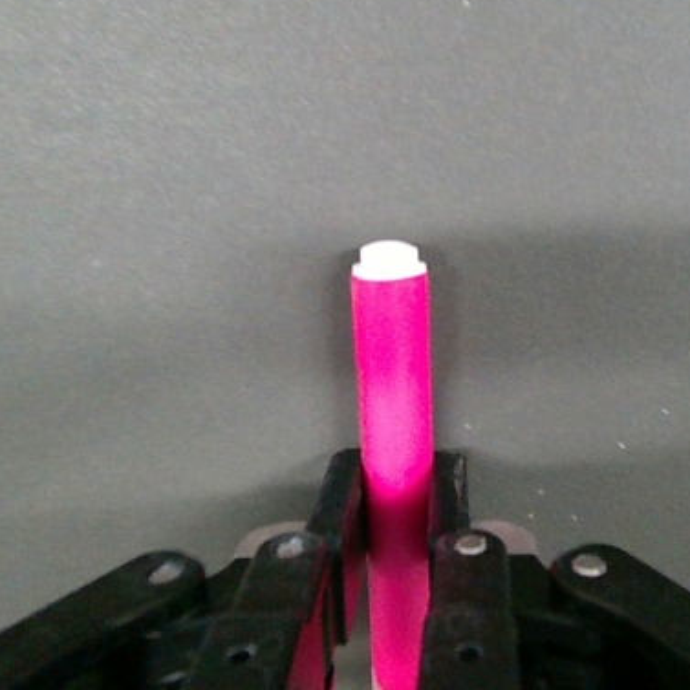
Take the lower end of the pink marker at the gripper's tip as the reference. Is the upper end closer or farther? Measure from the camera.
Closer.

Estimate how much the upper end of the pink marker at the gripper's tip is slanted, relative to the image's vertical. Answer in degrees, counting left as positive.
2

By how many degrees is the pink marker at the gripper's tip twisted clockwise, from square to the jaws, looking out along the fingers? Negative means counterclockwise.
0

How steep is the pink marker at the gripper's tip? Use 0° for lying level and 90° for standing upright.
1 degree.

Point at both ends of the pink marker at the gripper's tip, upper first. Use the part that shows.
<388, 240> and <405, 689>

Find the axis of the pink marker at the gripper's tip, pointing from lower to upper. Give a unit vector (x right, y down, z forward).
x=-0.05, y=-0.97, z=-0.25

